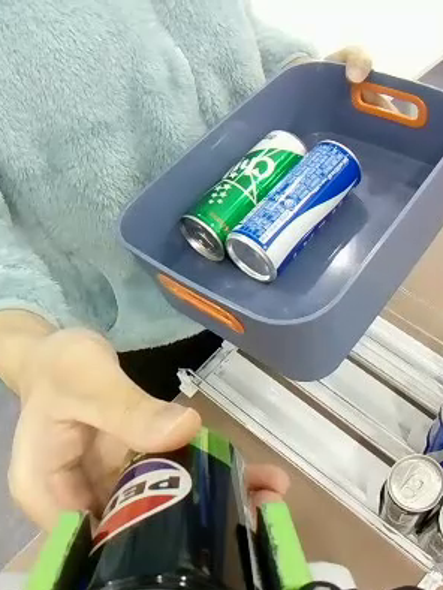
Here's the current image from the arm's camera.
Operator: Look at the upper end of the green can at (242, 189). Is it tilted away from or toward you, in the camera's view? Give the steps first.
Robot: Ends: upper (295, 135); lower (190, 245)
Axis, lower to upper (right, down, forward): x=0.63, y=-0.72, z=0.28
Result: Away from me.
